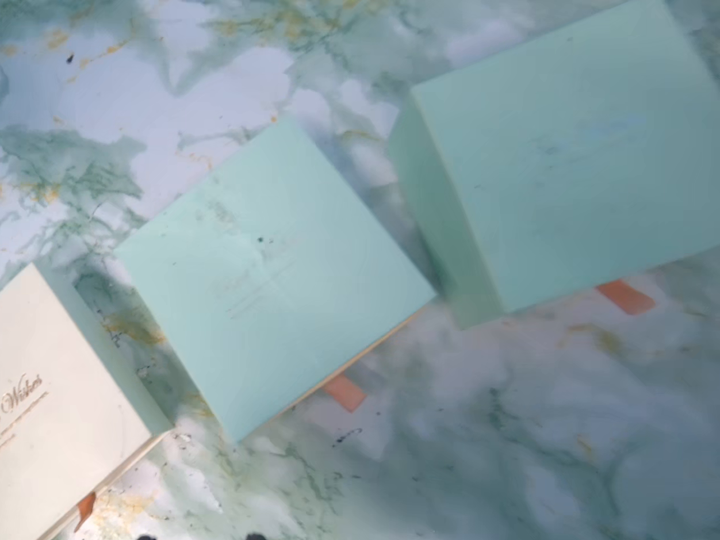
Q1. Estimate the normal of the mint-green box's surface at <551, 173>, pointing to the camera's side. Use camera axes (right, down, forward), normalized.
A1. [0.23, -0.32, -0.92]

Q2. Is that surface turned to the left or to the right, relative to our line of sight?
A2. Right

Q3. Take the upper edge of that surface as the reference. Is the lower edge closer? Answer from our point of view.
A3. Yes

